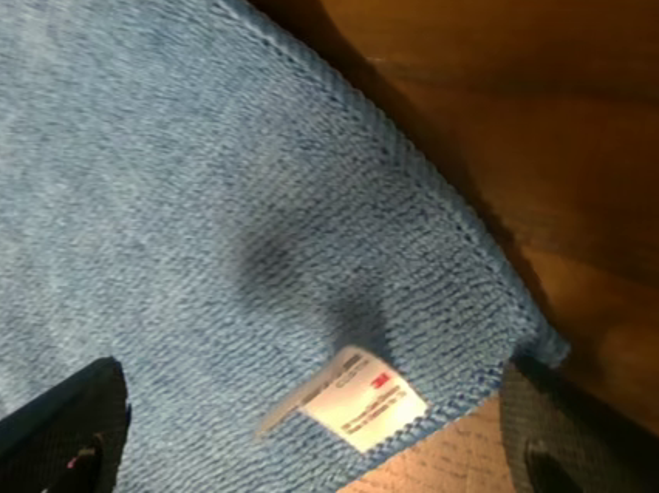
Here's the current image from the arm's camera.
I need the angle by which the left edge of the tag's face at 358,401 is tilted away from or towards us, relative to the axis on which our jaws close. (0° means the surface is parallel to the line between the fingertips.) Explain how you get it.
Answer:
Normal (right, down, forward): (-0.39, 0.29, -0.87)
Line between the fingertips: (1.00, 0.01, 0.04)
Result: Away by 25 degrees
